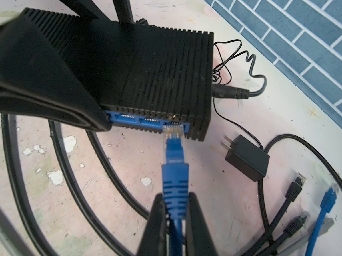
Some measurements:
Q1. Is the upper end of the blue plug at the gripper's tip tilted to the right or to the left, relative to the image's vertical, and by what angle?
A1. 2 deg to the left

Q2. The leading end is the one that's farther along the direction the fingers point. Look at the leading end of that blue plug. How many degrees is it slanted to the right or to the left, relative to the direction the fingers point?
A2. 1 deg to the left

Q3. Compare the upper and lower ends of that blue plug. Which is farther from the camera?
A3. The upper end

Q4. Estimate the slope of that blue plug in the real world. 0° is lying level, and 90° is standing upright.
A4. 4 deg

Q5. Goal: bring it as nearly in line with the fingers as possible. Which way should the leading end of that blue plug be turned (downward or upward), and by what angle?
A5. Turn it 29 deg downward

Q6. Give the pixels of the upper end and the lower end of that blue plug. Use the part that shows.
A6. (x=174, y=124) and (x=177, y=255)

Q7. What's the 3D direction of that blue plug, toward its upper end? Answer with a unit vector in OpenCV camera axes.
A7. [-0.02, -0.91, 0.42]

